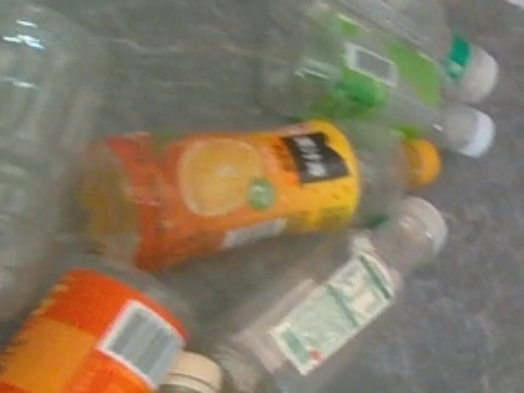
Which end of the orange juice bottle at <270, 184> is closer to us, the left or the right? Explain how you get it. Ends: left <82, 215>; right <438, 157>
Axis, right to left (right, down, forward): (-0.83, 0.16, -0.54)
Result: Left
